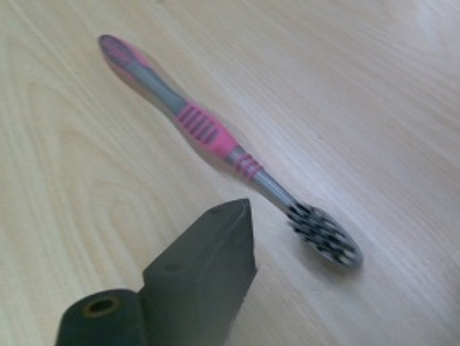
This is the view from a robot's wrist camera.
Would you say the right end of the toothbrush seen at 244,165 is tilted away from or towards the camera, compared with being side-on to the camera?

towards the camera

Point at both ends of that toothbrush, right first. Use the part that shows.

358,265 and 99,38

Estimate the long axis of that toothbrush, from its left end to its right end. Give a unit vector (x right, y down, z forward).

[0.60, 0.57, -0.56]

